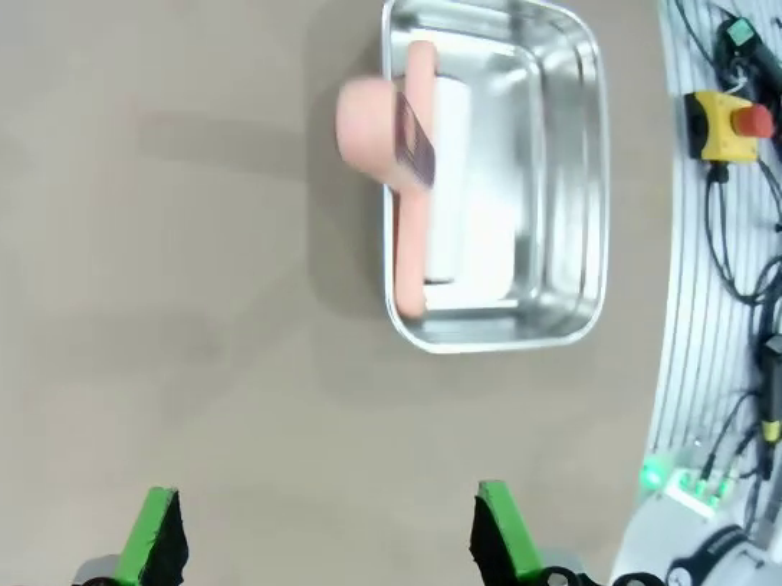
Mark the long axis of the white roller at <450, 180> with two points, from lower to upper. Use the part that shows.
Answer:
<442, 283> and <454, 77>
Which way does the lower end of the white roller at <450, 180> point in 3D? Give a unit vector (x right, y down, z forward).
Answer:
(-0.08, 0.99, 0.11)
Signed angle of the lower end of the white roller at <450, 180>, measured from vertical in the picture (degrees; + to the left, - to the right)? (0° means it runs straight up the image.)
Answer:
3
